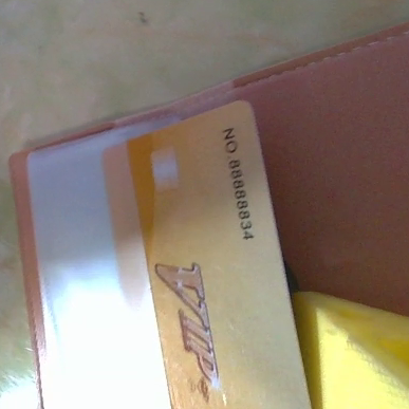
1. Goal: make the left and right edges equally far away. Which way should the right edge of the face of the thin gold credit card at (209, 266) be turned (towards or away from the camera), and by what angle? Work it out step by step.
Normal (right, down, forward): x=-0.59, y=0.11, z=-0.80
Result: Turn it away from the camera by 37 deg.
